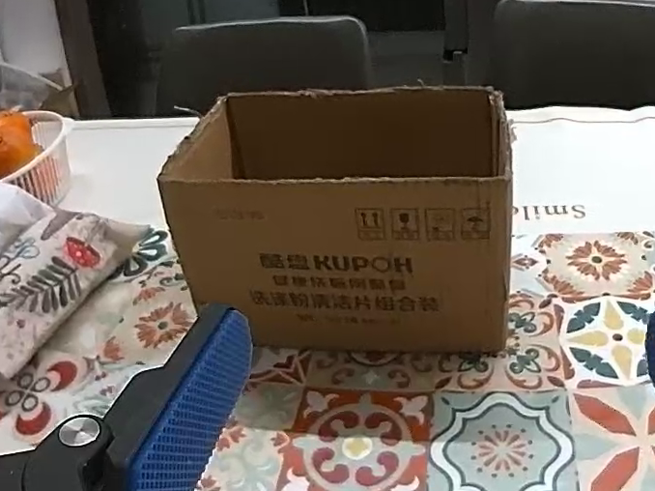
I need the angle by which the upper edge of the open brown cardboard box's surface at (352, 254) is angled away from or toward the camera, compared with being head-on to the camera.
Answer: 39° toward
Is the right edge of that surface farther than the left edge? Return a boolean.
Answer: False
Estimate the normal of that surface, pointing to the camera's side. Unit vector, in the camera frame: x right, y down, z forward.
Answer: [-0.20, 0.61, -0.77]
